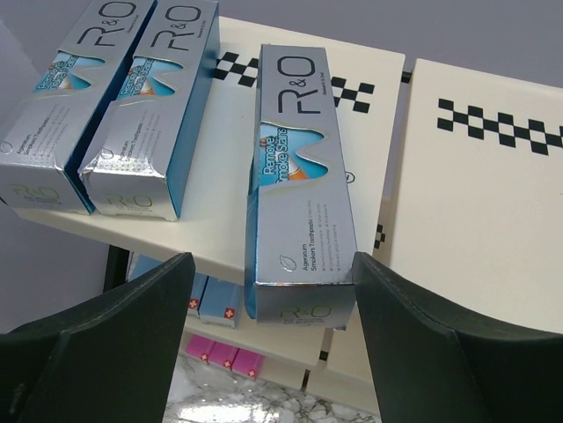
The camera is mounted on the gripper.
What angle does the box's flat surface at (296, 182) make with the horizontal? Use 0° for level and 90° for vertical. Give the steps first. Normal (right, down, forward): x=0.07, y=-0.58, z=-0.81
Up: x=0.04, y=-0.54, z=-0.84
Result: 3 deg
